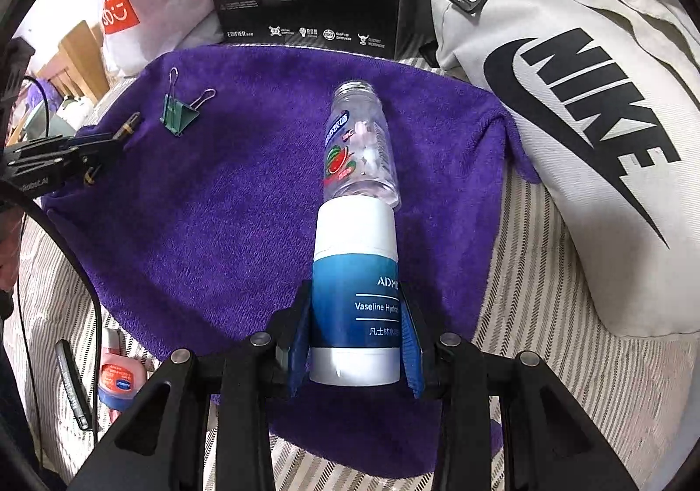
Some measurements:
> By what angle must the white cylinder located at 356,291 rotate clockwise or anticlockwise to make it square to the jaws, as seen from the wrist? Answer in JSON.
{"turn": "clockwise", "degrees": 2}
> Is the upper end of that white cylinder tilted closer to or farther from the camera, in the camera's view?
farther
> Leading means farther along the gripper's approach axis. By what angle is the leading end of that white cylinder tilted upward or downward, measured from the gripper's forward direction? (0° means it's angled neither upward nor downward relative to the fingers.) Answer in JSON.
{"direction": "up", "degrees": 51}
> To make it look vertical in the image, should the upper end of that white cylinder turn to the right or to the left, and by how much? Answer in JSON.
{"turn": "right", "degrees": 1}
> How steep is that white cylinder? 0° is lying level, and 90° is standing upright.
1 degree
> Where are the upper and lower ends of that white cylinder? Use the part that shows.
354,195 and 358,386
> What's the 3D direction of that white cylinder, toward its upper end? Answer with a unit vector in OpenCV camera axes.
x=-0.02, y=-0.95, z=0.31
